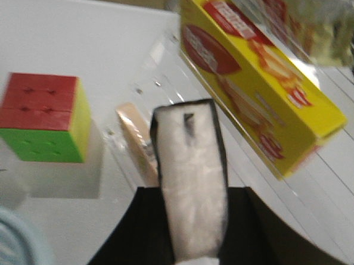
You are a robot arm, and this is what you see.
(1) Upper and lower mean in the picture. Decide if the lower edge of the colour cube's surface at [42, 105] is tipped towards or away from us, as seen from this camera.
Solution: Towards us.
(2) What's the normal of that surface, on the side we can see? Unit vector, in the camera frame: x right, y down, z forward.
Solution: (0.15, -0.48, -0.86)
